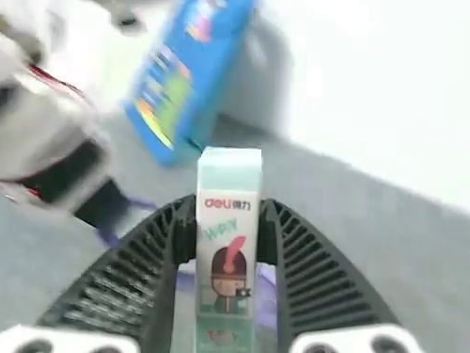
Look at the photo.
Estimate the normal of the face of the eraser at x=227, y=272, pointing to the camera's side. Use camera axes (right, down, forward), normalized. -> (-0.03, 0.28, -0.96)
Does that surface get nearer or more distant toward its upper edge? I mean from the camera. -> nearer
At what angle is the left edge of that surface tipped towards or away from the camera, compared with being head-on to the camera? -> 3 deg away
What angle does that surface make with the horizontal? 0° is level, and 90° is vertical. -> 73 deg
